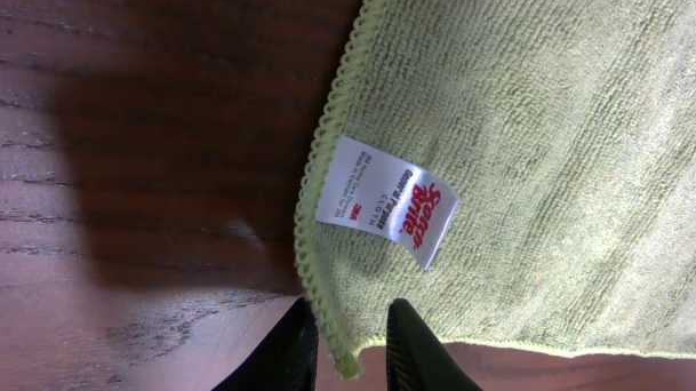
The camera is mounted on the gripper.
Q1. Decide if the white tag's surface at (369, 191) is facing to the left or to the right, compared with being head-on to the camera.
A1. To the right.

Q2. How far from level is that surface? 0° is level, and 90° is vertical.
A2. 5 degrees.

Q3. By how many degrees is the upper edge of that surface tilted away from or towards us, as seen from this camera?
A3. Towards us by 21 degrees.

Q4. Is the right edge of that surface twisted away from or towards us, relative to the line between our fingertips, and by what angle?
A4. Away from us by 18 degrees.

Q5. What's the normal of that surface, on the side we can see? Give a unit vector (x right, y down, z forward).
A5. (0.31, 0.34, -0.89)

